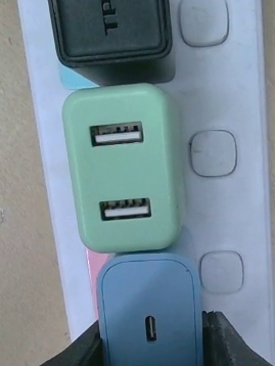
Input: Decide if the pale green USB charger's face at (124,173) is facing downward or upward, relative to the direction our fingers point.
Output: upward
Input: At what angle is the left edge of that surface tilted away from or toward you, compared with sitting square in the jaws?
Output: 0°
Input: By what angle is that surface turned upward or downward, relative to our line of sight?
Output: 5° downward
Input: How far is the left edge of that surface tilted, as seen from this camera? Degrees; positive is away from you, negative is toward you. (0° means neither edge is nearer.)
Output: 8
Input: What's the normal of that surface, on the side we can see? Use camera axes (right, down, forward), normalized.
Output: (-0.11, 0.11, -0.99)
